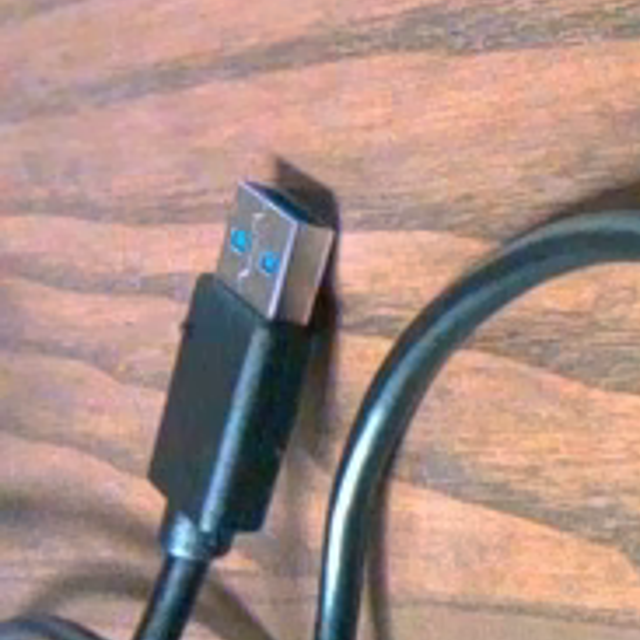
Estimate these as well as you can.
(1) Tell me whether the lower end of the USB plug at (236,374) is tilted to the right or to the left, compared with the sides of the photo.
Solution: to the left
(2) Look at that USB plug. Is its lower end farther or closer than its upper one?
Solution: farther
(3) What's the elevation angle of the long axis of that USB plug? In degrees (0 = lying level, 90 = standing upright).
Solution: 6°
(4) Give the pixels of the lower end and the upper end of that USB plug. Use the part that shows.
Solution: (195,557) and (277,191)
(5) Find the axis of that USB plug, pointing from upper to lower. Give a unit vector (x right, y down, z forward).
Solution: [-0.23, 0.86, 0.46]
